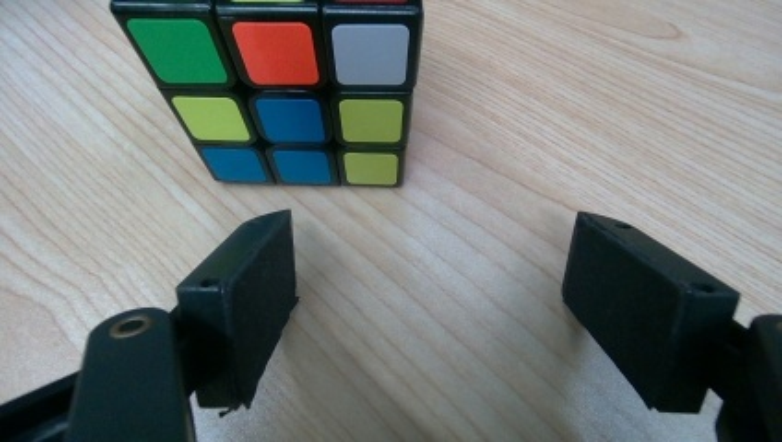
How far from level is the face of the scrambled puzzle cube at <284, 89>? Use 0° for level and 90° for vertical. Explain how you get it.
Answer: Normal (right, down, forward): x=0.00, y=0.87, z=-0.50
Up: x=-0.01, y=-0.48, z=-0.88
Result: 89°.
